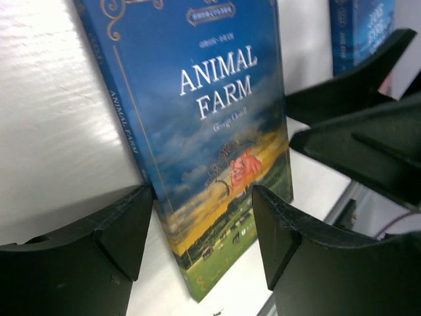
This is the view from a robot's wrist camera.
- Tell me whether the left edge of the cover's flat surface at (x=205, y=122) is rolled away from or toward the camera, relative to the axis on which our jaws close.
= Toward.
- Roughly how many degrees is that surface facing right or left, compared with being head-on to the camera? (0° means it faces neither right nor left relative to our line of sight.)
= 44° right.
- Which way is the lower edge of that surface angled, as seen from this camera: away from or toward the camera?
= Away.
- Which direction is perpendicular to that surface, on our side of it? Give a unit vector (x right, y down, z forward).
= x=0.71, y=0.20, z=-0.68
